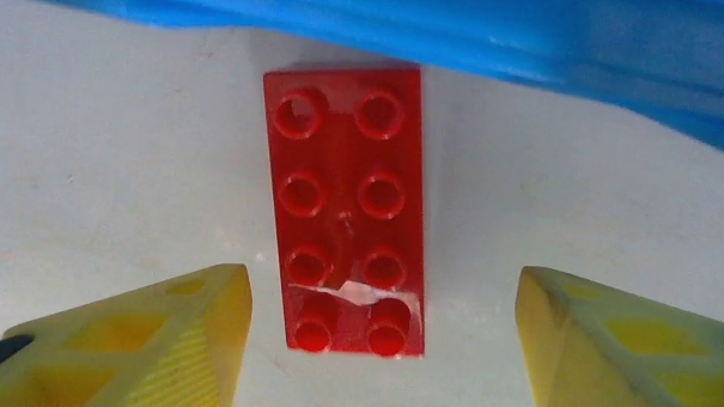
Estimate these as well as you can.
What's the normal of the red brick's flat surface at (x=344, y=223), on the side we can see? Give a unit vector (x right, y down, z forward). [-0.07, 0.36, -0.93]
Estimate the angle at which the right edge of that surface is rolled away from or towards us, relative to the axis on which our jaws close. 2° towards
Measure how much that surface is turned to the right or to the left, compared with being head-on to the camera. 7° left
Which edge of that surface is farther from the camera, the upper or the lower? lower
